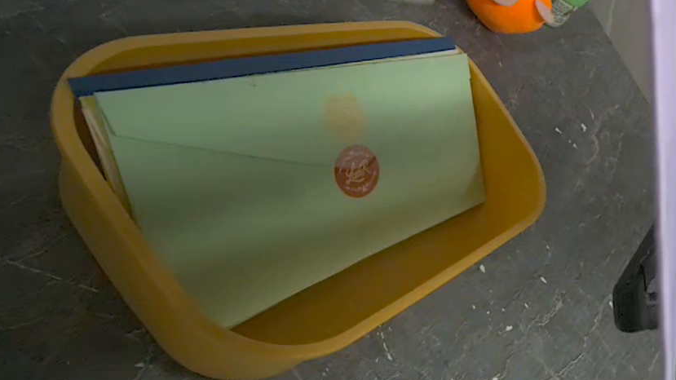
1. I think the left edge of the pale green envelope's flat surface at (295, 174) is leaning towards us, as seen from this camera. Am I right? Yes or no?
yes
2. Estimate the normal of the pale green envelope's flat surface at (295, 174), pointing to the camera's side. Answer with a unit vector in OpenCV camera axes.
[0.61, 0.04, -0.79]
